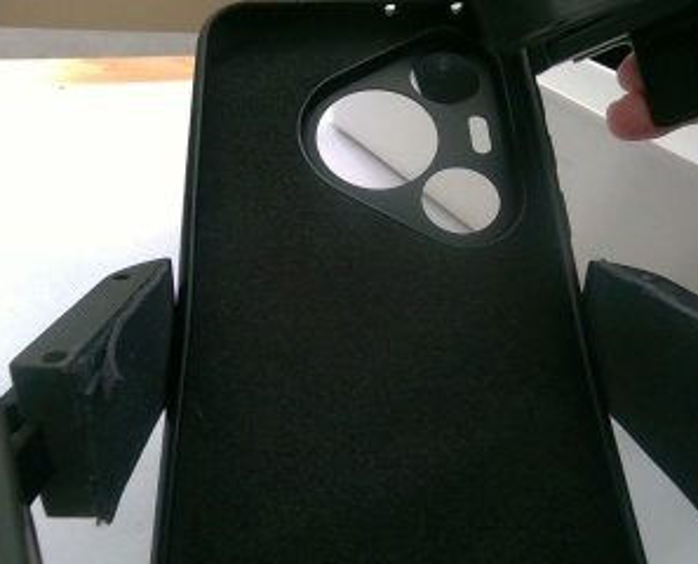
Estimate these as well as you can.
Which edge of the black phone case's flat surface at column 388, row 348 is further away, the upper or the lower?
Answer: the upper edge
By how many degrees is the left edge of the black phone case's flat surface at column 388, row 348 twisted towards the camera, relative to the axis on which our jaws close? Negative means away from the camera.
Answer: 1
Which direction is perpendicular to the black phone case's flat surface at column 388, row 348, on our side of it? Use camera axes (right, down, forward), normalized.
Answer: (0.06, -0.43, -0.90)
